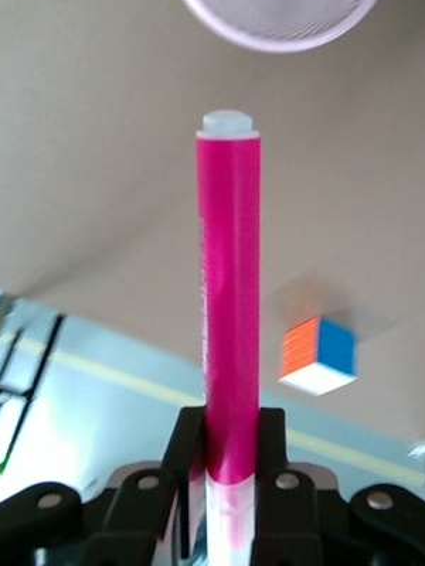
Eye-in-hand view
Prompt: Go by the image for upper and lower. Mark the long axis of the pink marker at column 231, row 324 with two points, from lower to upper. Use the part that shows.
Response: column 232, row 565 and column 230, row 111

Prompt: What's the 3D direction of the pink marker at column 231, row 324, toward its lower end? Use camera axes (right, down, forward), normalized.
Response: x=0.02, y=0.86, z=0.51

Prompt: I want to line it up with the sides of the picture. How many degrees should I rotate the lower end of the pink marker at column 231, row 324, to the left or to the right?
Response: 0 deg.

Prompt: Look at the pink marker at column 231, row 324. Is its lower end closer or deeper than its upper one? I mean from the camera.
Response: Deeper.

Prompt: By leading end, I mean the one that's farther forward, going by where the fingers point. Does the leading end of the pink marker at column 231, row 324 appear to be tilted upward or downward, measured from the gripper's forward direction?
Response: Down.

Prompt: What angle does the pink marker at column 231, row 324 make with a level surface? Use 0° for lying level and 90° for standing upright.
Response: 27 deg.

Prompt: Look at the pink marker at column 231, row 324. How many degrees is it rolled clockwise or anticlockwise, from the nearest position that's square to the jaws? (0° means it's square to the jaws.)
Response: 3 deg clockwise.

